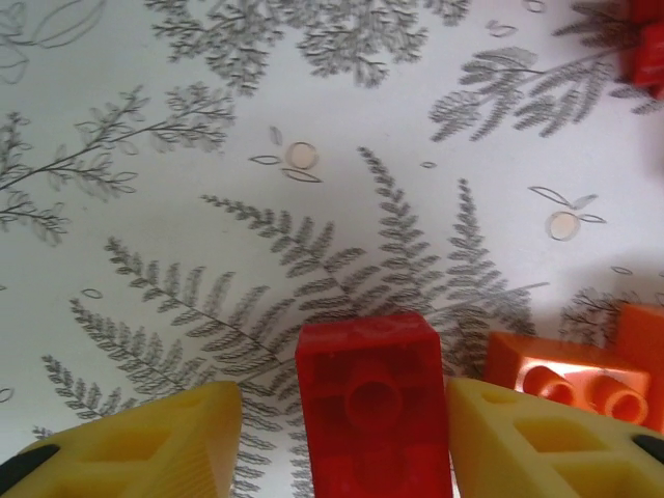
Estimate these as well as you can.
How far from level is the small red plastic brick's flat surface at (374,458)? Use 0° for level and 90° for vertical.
4 deg.
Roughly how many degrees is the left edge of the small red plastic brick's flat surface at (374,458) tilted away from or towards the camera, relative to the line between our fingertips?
Towards the camera by 3 deg.
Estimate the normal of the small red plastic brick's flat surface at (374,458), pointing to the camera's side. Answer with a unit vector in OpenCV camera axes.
[0.03, 0.03, -1.00]
